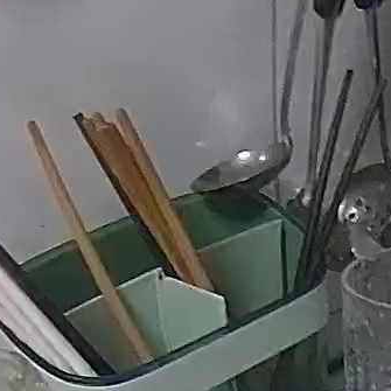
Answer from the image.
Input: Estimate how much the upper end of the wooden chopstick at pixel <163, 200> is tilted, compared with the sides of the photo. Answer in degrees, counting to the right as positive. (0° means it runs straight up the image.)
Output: -26
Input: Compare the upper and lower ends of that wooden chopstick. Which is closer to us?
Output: Upper
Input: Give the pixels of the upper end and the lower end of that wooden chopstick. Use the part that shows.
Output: <119, 108> and <208, 293>
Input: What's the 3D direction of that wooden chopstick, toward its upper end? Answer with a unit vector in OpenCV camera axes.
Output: x=-0.40, y=-0.84, z=-0.38
